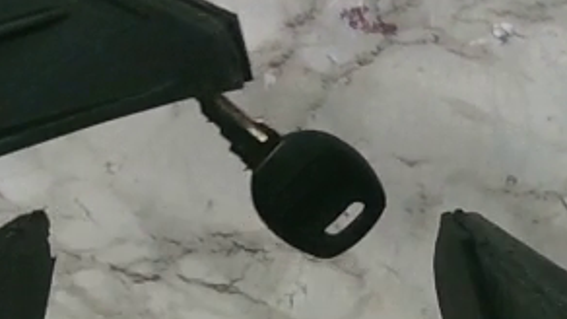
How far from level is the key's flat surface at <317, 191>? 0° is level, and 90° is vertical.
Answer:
39 degrees
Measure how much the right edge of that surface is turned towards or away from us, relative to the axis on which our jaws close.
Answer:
away from us by 8 degrees
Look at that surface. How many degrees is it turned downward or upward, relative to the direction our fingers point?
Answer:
upward by 34 degrees
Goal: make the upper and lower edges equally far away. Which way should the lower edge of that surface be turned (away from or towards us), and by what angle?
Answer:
turn it towards us by 20 degrees
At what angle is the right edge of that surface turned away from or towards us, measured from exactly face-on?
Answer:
away from us by 10 degrees
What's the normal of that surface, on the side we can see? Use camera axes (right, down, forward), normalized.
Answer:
(0.13, 0.30, -0.95)
